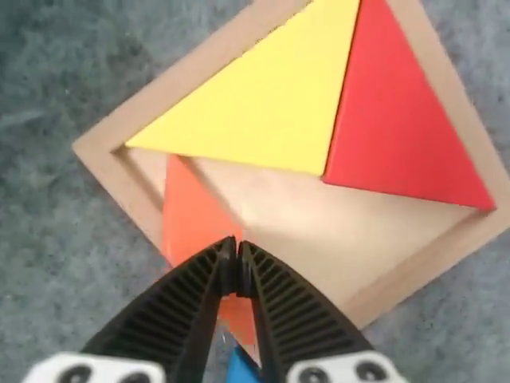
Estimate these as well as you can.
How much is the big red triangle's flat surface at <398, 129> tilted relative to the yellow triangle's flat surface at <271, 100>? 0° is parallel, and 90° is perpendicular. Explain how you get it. Normal (right, down, forward): x=0.12, y=0.22, z=-0.97
Other normal: x=0.11, y=0.25, z=-0.96
Result: 2°
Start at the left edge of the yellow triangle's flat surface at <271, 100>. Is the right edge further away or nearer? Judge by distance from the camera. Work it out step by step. Normal (right, down, forward): x=0.11, y=0.25, z=-0.96
Result: further away
